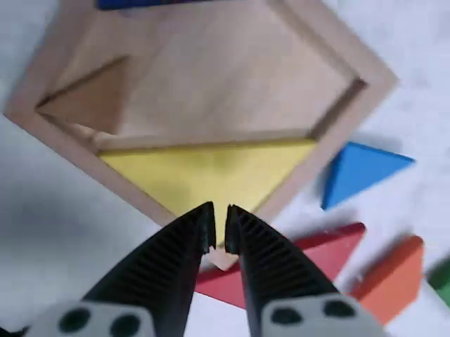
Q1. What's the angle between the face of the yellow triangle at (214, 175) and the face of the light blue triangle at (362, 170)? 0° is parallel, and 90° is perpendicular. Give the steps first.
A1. Normal (right, down, forward): x=0.01, y=0.37, z=-0.93
Other normal: x=0.06, y=0.35, z=-0.94
Result: 3 degrees

